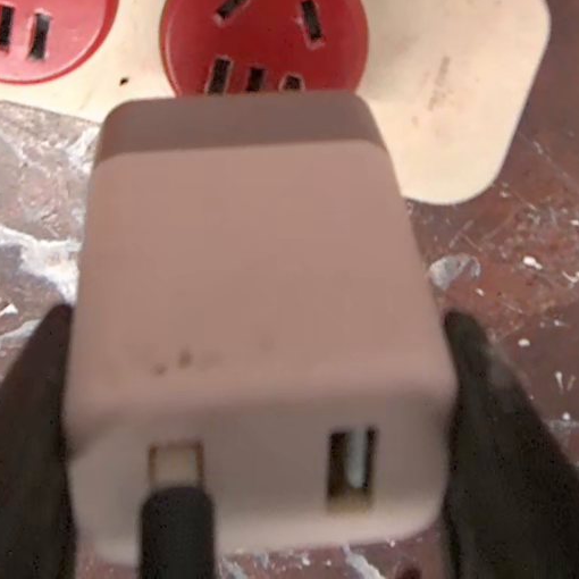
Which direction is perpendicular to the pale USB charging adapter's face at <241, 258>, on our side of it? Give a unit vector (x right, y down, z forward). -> x=0.03, y=-0.63, z=-0.78
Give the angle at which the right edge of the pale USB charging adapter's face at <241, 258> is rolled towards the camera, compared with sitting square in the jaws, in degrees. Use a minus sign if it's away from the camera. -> 0
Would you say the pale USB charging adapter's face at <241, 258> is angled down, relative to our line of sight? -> No.
